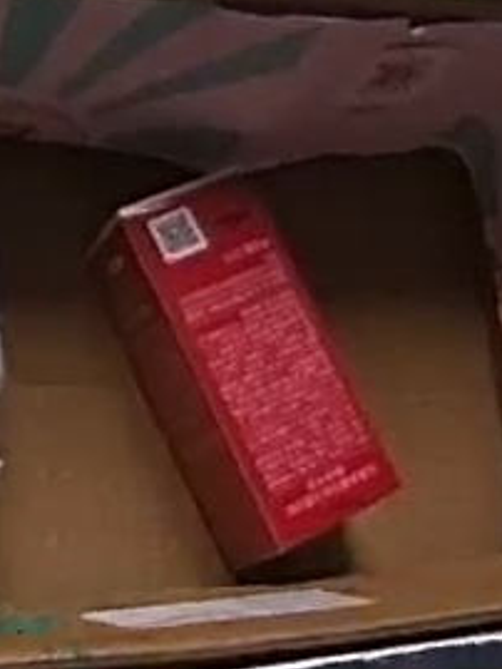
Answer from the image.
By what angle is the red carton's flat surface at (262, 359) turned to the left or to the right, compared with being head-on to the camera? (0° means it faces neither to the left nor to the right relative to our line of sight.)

To the right by 19 degrees

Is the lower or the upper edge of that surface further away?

The upper edge

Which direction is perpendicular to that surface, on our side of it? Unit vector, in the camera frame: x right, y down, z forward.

x=0.30, y=-0.30, z=-0.91

